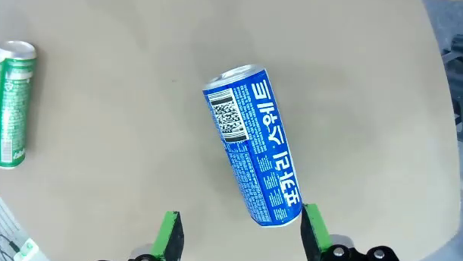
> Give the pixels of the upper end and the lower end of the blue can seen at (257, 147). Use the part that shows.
(231, 69) and (282, 225)
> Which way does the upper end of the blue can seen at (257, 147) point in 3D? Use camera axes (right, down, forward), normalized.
[-0.33, -0.91, -0.27]
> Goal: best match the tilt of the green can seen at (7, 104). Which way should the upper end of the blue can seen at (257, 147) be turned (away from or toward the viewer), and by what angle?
Turn it 4° away from the viewer.
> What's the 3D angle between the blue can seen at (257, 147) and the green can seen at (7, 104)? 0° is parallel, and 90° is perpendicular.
37°.
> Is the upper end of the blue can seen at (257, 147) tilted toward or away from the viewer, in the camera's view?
Toward the viewer.
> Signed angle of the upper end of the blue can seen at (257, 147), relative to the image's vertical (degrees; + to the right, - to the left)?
-18
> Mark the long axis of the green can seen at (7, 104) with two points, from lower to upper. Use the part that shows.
(7, 168) and (15, 40)
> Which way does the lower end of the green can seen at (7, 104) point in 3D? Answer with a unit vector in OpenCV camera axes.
[-0.31, 0.91, 0.27]
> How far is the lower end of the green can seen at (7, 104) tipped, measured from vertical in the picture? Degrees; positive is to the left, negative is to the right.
3
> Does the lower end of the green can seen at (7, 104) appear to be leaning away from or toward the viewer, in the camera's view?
Away from the viewer.
